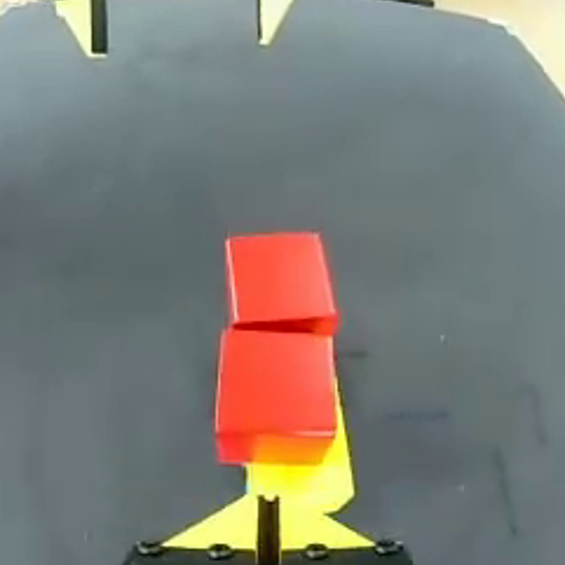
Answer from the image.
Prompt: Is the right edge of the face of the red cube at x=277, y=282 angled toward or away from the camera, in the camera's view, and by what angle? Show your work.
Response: Normal (right, down, forward): [0.07, -0.57, -0.82]
Result: 4° away

